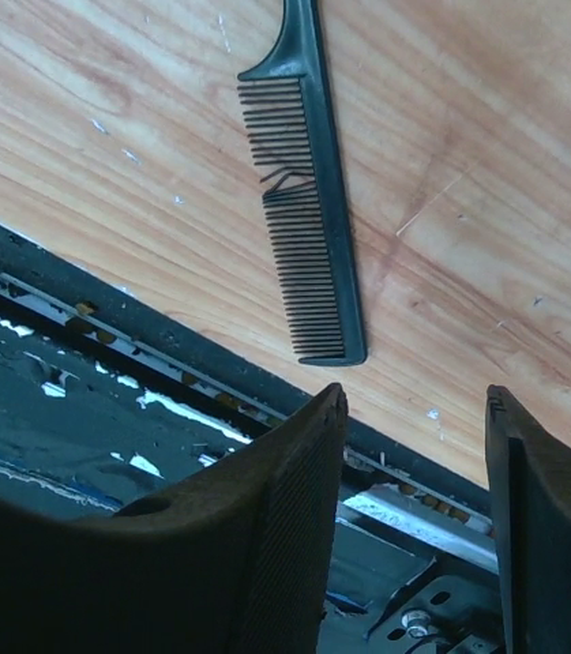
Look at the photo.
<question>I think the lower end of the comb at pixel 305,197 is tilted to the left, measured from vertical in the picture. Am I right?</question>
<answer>no</answer>
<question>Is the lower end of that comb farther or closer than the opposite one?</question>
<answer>farther</answer>
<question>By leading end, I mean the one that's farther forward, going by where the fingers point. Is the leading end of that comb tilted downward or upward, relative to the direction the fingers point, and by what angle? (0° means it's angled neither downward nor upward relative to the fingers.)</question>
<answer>up by 72 degrees</answer>
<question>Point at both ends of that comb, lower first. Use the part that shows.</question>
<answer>330,369 and 278,0</answer>
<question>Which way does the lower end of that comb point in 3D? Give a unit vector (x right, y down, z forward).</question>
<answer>[0.15, 0.85, 0.51]</answer>
